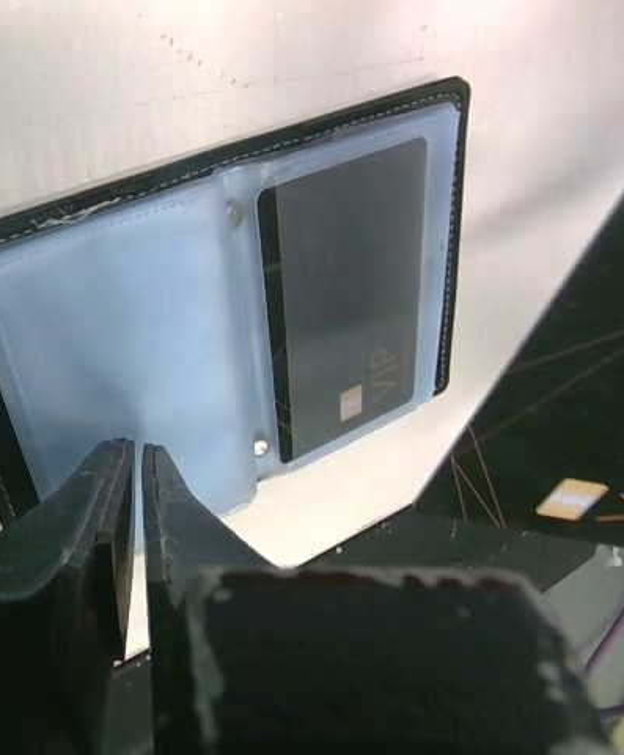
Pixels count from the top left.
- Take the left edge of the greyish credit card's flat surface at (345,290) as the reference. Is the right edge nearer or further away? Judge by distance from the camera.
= Further away.
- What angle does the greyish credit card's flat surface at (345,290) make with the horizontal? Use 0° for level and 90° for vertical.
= 4°.
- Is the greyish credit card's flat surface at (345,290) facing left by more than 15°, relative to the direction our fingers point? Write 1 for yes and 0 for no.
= 0
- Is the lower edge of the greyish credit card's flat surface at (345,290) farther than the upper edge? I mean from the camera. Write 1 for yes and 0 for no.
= 1
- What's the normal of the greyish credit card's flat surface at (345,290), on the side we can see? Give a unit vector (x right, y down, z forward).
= [0.66, 0.33, -0.68]
